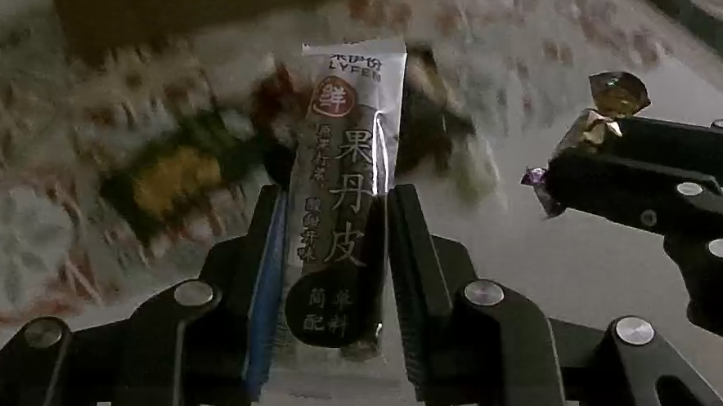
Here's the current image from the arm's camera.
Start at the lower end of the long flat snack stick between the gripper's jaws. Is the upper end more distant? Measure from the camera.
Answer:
Yes
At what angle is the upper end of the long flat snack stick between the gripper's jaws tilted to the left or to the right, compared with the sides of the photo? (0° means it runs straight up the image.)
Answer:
8 degrees right
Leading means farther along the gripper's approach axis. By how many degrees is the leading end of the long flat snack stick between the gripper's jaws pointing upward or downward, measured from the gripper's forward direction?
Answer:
37 degrees up
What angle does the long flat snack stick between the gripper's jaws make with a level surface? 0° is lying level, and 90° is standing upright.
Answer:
12 degrees
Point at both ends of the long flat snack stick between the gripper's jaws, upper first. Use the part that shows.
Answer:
x=366, y=36 and x=317, y=373
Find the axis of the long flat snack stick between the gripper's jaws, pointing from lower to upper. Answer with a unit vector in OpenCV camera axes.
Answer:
[0.11, -0.91, 0.39]
